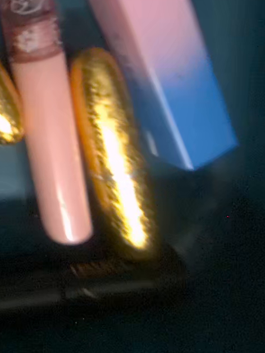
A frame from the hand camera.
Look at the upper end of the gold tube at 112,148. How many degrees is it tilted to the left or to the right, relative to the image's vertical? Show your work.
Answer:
Ends: upper 91,48; lower 135,260
Result: 12° left.
